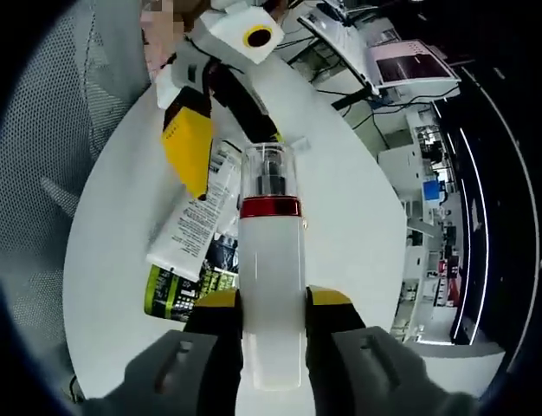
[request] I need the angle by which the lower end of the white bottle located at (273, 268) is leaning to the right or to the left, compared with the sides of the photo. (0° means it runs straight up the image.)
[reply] 2 degrees right.
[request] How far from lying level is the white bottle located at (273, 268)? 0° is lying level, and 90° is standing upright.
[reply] 2 degrees.
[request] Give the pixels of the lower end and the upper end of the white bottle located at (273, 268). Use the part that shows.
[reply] (278, 390) and (269, 143)
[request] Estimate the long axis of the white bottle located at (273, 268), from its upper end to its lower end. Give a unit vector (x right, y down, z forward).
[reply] (0.03, 0.99, -0.15)
